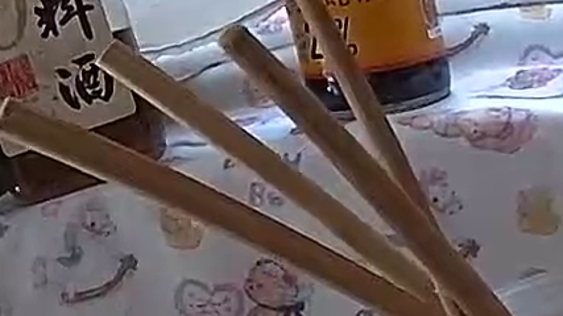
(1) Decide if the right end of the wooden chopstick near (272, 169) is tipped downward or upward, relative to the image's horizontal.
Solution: Down.
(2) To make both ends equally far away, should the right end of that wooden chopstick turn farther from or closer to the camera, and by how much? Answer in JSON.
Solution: {"turn": "closer", "degrees": 6}
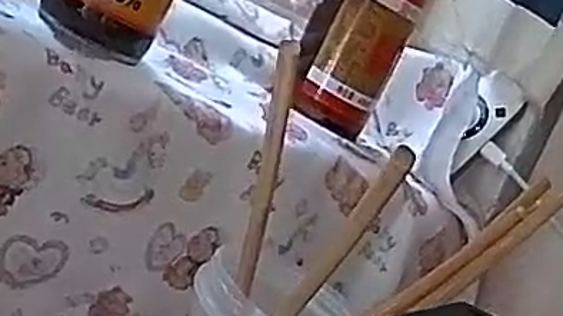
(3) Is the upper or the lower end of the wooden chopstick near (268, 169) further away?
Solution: Lower.
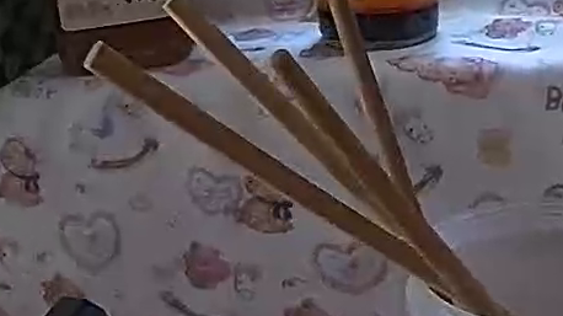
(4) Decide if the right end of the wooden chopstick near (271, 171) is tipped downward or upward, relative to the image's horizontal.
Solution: Down.
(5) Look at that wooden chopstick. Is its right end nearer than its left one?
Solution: Nope.
